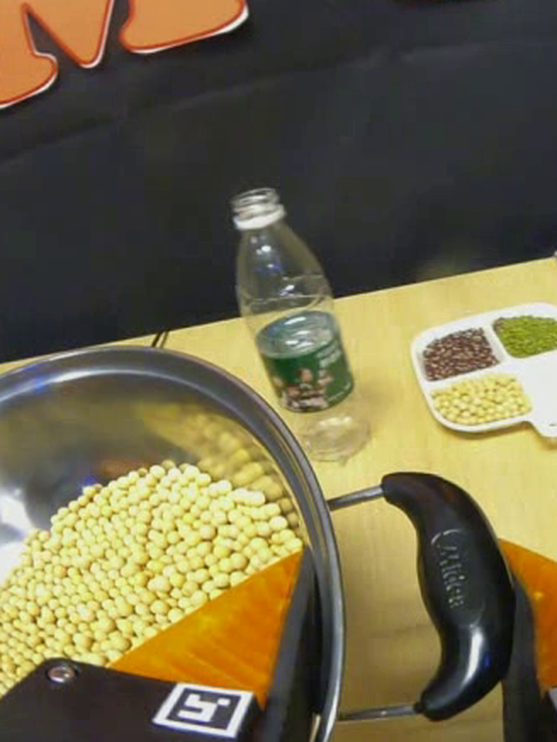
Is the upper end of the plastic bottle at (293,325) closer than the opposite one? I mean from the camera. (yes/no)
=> yes
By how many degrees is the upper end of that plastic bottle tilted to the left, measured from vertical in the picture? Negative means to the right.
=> 18
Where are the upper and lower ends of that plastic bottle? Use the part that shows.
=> (252,190) and (339,460)
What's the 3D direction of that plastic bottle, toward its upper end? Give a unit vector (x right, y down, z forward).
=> [-0.27, -0.86, -0.42]
